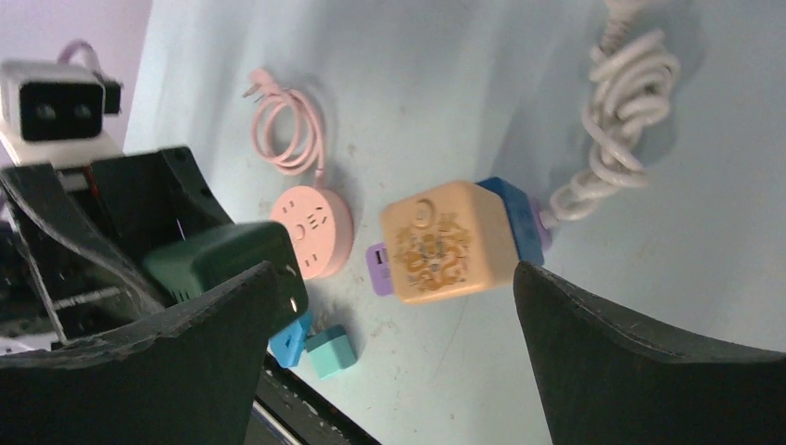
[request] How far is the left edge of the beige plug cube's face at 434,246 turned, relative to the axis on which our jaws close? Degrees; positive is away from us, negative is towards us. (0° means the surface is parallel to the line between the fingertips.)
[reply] 31
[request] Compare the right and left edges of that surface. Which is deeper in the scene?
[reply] Left.
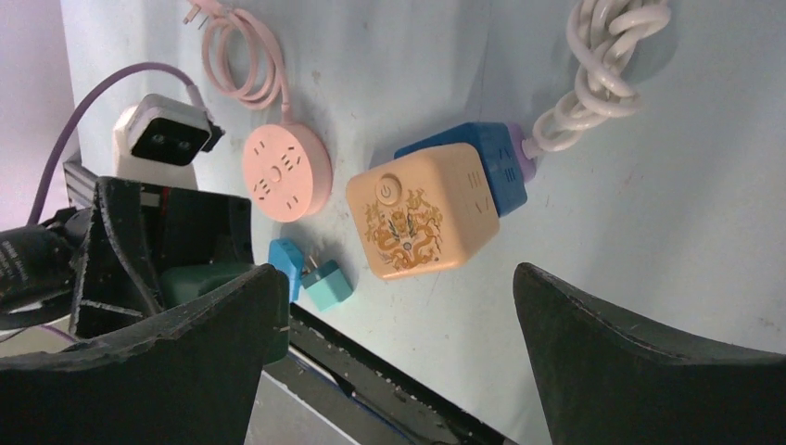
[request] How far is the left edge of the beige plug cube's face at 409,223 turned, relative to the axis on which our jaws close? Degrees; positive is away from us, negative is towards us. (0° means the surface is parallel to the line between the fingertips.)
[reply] 30
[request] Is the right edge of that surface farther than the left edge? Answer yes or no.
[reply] No.
